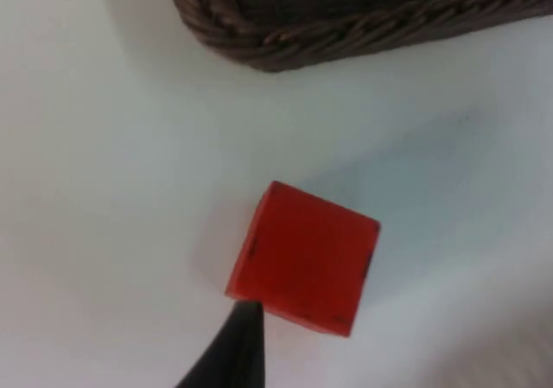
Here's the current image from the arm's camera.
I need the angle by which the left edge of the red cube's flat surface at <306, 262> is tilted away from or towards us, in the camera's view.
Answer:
Towards by 11 deg.
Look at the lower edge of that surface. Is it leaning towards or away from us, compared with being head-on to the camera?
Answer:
Towards.
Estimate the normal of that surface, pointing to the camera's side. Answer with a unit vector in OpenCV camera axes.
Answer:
x=0.13, y=-0.26, z=-0.96
